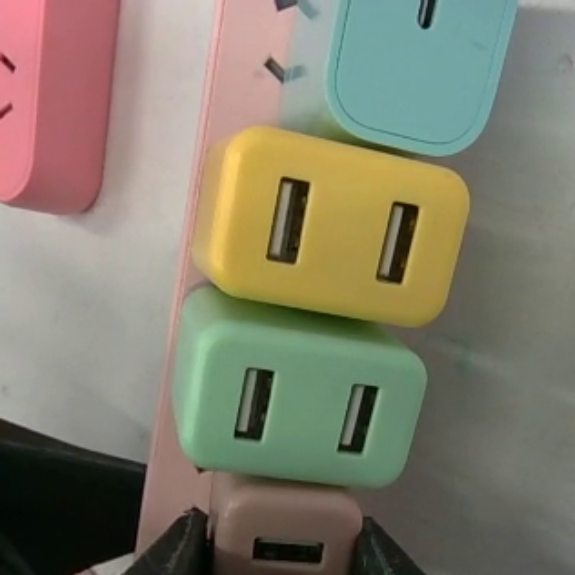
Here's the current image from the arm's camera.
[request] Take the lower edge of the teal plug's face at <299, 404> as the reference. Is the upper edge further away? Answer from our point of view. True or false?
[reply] False.
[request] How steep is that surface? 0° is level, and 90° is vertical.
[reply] 46°.
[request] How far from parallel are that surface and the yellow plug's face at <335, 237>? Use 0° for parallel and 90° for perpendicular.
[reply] 2°.
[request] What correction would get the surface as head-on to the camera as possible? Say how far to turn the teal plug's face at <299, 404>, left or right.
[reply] Turn it 7° left.
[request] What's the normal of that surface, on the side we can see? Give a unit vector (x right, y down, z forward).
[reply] [0.10, 0.15, -0.98]
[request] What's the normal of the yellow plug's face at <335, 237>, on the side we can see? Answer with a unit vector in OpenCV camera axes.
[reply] [0.11, 0.12, -0.99]
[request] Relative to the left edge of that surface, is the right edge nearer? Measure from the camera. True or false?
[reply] False.
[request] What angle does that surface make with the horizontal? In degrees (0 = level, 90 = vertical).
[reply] 46°.
